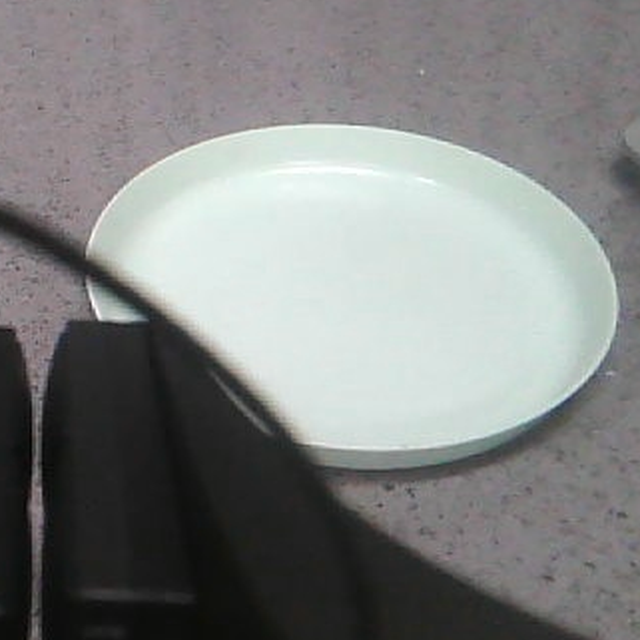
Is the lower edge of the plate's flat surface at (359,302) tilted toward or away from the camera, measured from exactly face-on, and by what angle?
toward the camera by 49°

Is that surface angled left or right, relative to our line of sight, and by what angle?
right by 6°

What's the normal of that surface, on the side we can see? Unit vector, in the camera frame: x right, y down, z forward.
(0.05, -0.74, -0.67)

